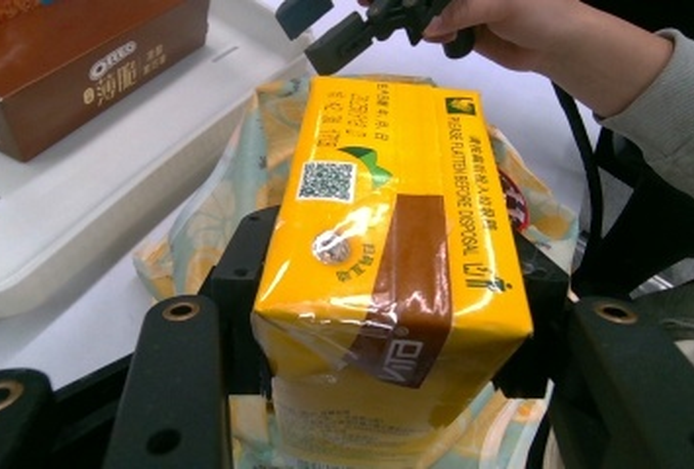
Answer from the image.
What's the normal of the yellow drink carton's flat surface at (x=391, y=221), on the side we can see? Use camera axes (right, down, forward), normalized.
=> [0.08, -0.60, -0.80]
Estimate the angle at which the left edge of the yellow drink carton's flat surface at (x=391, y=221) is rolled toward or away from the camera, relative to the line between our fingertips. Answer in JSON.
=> {"direction": "toward", "degrees": 2}
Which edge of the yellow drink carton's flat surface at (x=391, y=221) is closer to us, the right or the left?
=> The left edge.
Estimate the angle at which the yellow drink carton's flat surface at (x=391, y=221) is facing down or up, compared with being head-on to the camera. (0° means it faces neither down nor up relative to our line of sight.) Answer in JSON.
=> {"direction": "up", "degrees": 39}
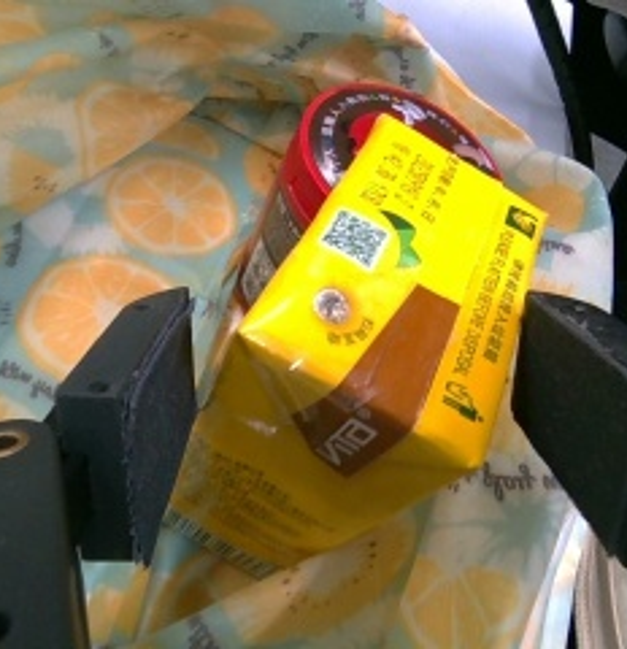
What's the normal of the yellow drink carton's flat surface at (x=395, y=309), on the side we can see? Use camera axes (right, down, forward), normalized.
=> [0.34, -0.48, -0.81]
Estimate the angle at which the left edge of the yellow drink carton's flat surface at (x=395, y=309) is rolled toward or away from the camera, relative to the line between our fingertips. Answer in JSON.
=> {"direction": "toward", "degrees": 19}
